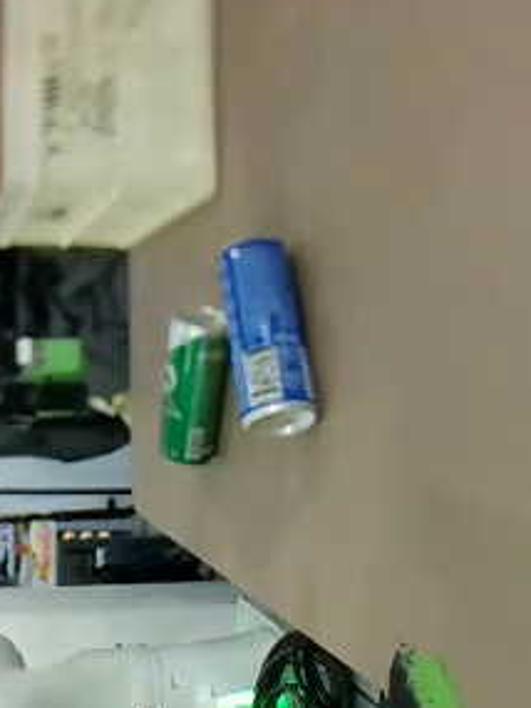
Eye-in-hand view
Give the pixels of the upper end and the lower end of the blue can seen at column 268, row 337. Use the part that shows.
column 252, row 239 and column 283, row 435
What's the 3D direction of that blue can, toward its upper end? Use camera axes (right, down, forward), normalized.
x=-0.14, y=-0.91, z=0.39
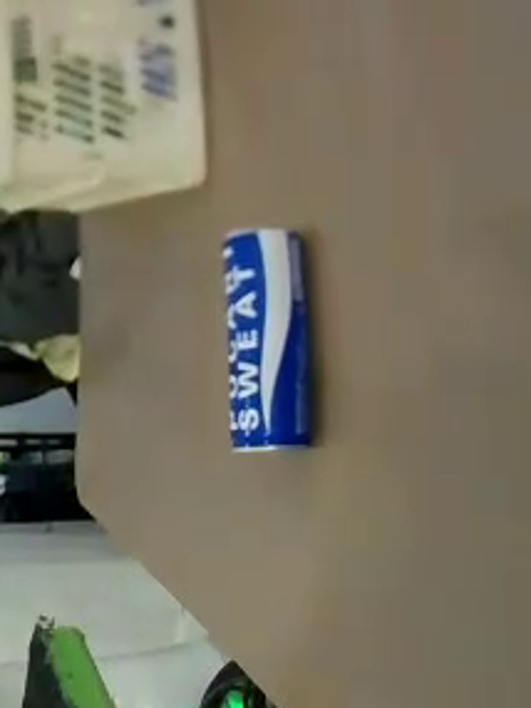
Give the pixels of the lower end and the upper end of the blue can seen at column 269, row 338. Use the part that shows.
column 271, row 447 and column 261, row 230
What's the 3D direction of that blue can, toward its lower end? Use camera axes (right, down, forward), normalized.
x=0.04, y=1.00, z=-0.07
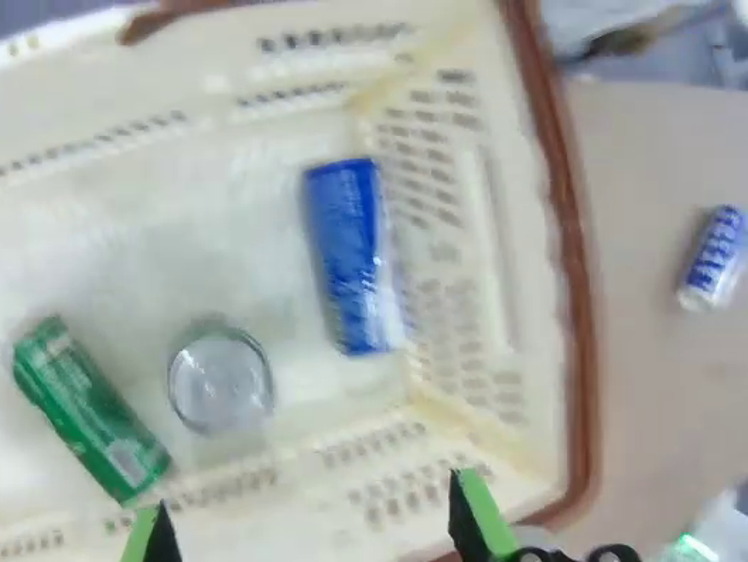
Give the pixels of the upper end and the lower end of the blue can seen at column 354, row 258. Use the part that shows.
column 336, row 161 and column 370, row 354
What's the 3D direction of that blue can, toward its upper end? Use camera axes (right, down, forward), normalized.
x=-0.16, y=-0.98, z=-0.11
